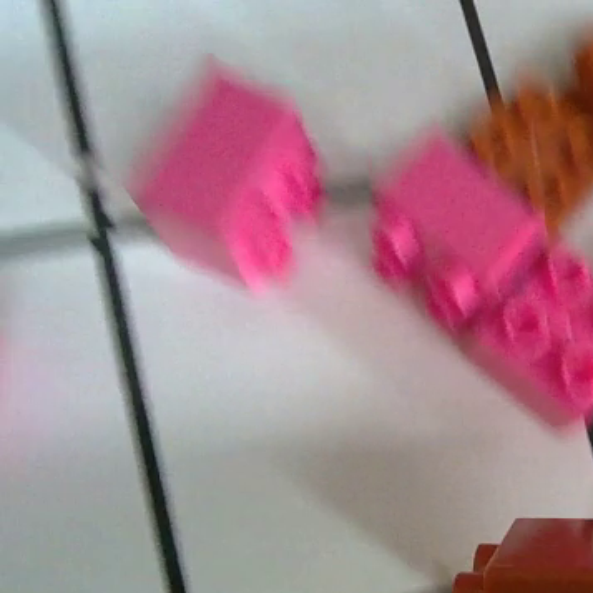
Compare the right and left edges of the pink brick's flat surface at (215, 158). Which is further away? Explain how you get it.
Normal (right, down, forward): [-0.12, -0.32, -0.94]
Result: Left.
